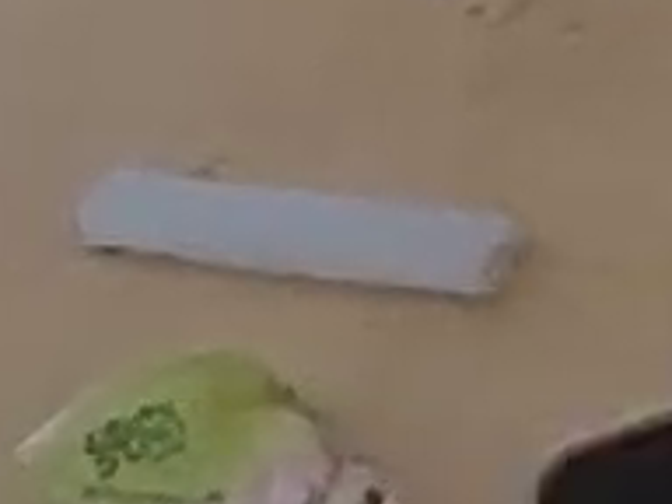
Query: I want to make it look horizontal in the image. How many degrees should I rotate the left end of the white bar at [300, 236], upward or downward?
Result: Turn it downward by 6 deg.
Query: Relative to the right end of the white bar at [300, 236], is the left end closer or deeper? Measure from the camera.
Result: Deeper.
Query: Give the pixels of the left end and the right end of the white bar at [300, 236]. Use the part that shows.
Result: [75, 209] and [525, 259]
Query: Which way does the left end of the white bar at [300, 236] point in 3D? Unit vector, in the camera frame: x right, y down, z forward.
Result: [-0.86, -0.08, 0.51]
